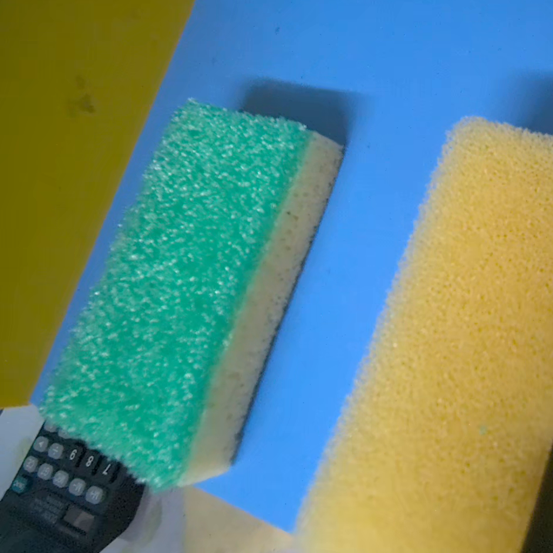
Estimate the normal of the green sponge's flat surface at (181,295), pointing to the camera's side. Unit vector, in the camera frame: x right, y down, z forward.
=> x=-0.77, y=-0.14, z=-0.62
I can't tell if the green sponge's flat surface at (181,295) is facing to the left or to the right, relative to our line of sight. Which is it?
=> To the left
